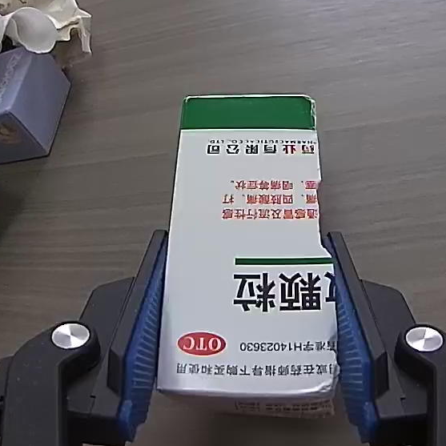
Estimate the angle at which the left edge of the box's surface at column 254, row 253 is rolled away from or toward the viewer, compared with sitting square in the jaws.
2° away from the viewer
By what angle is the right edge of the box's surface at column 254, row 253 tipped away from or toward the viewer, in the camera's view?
2° toward the viewer
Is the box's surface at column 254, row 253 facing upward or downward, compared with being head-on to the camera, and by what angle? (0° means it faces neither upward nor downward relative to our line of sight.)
21° upward
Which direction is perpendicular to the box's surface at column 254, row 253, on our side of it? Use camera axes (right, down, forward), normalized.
x=-0.08, y=-0.42, z=-0.91
